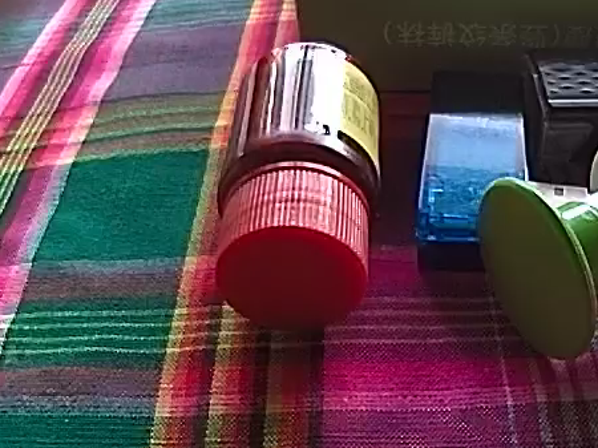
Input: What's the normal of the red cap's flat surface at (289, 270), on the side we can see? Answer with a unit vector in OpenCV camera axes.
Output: [-0.07, 0.65, -0.76]
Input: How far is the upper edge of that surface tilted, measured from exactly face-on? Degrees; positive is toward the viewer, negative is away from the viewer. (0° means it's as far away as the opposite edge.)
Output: 44
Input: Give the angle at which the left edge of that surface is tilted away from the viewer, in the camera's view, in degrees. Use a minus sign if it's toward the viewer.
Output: 6
